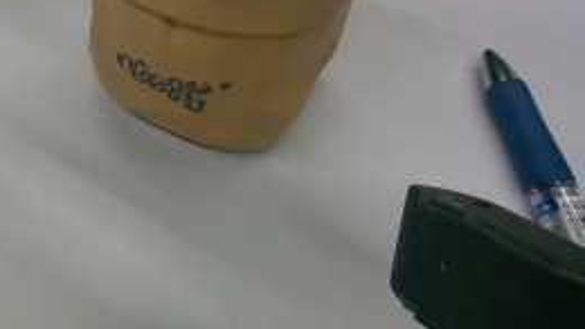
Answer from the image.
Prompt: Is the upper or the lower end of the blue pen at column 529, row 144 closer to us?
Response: lower

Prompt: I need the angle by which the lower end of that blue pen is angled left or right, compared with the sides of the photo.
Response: right by 24 degrees

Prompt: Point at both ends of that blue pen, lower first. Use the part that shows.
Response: column 574, row 245 and column 487, row 50

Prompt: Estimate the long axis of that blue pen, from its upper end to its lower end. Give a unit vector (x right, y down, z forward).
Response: (0.13, 0.86, -0.49)

